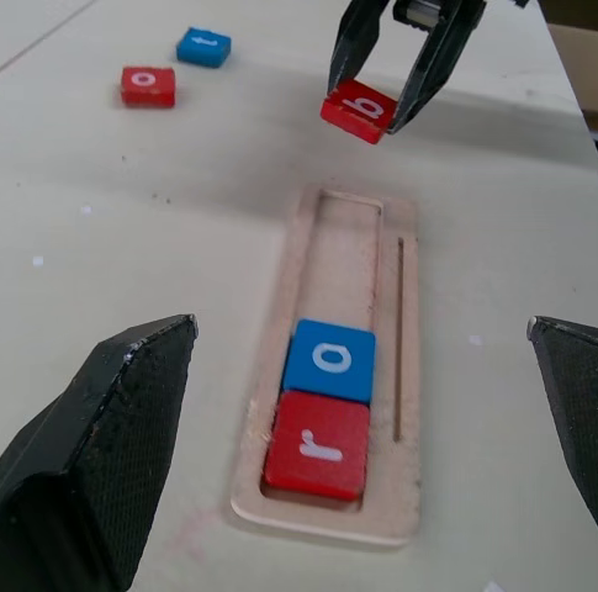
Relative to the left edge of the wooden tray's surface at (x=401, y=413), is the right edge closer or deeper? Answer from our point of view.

deeper

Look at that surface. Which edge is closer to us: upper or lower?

the lower edge

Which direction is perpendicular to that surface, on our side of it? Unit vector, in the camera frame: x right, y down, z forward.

[0.12, -0.63, -0.77]

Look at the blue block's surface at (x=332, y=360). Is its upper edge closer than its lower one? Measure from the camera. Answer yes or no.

no

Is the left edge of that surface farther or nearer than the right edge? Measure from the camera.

nearer

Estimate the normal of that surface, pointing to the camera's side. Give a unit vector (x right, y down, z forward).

[0.10, -0.63, -0.77]

